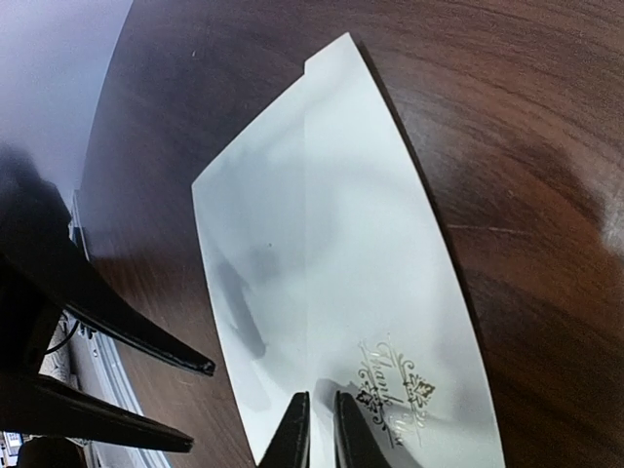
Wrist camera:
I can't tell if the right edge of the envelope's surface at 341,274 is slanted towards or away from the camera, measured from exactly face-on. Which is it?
towards
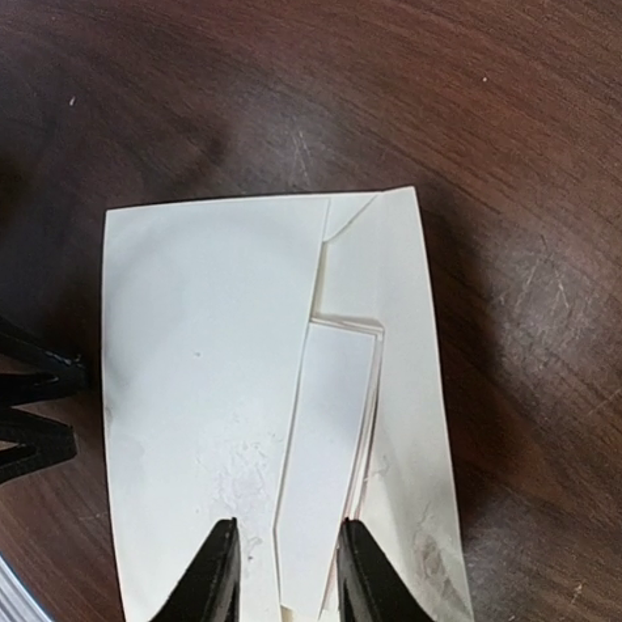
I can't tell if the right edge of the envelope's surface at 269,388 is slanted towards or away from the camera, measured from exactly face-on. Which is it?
towards
